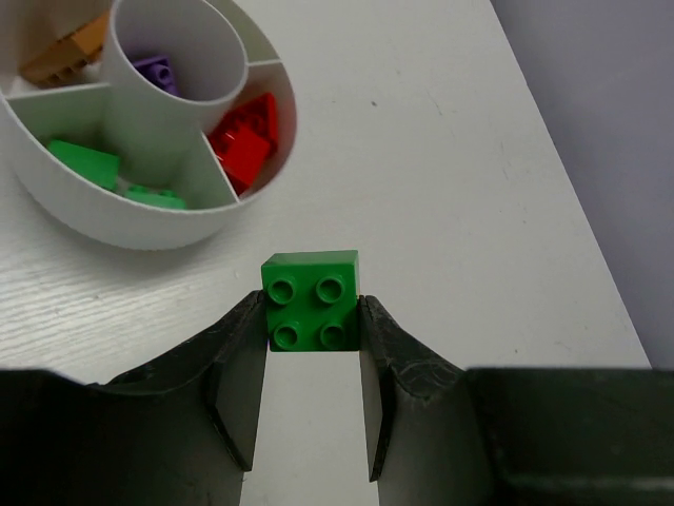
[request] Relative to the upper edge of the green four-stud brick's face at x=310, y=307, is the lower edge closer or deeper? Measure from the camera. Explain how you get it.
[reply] Normal (right, down, forward): (-0.04, 0.16, -0.99)
Result: deeper
